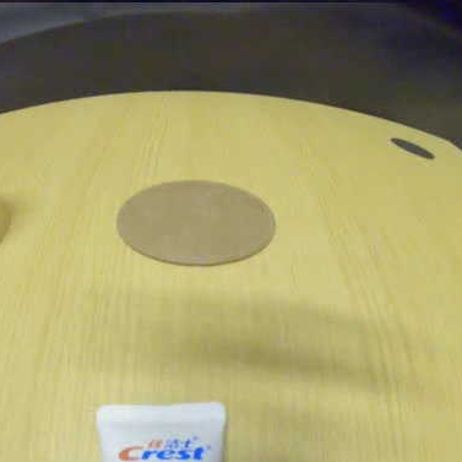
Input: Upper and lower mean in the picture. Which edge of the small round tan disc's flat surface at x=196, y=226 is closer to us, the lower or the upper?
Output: The lower edge.
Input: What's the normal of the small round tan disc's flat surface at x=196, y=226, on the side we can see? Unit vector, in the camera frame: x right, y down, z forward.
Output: (0.11, -0.75, -0.66)
